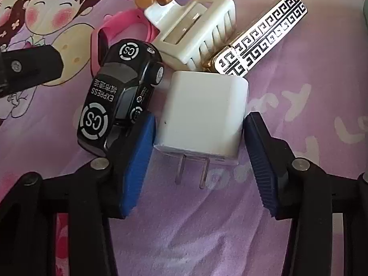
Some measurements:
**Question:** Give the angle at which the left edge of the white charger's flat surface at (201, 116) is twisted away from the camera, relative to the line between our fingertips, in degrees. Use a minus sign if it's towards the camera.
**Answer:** 7

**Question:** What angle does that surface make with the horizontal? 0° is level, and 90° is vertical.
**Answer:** 6°

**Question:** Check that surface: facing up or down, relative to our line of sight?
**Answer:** up

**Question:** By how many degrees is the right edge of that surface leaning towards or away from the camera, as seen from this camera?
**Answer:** towards by 6°

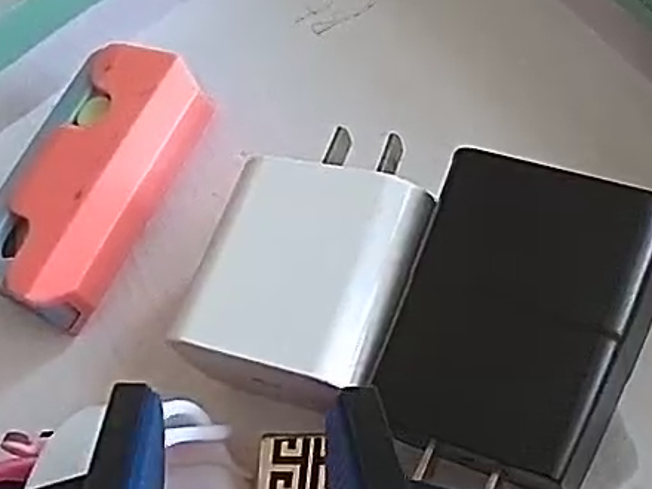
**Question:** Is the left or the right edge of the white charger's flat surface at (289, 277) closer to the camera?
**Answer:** right

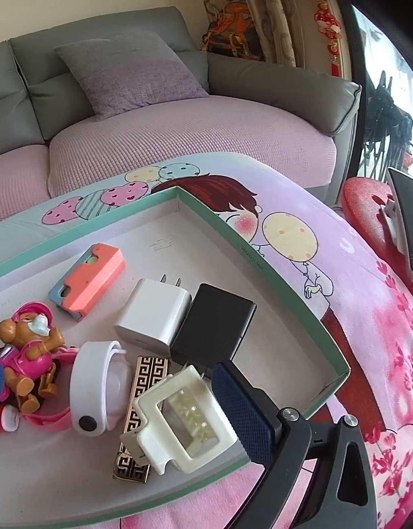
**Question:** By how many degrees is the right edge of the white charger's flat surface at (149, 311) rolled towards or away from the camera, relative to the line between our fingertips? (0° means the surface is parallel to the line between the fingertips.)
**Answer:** towards by 15°

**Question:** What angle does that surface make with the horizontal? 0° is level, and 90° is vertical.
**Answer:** 1°

